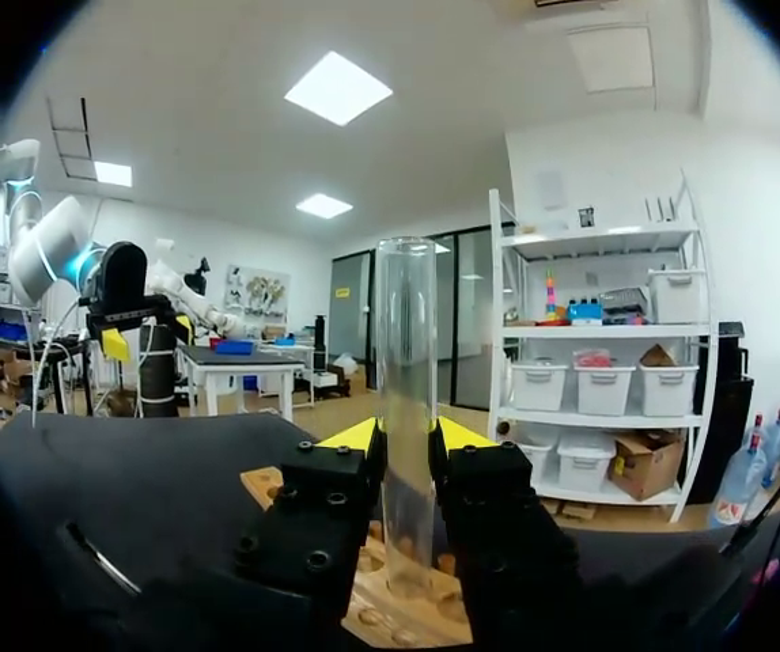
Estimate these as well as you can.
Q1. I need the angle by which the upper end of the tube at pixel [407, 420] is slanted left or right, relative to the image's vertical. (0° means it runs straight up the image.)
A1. Left by 1°.

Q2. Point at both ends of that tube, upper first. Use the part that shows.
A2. [405, 238] and [413, 597]

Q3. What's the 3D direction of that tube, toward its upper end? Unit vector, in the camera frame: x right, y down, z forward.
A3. [-0.01, -1.00, 0.04]

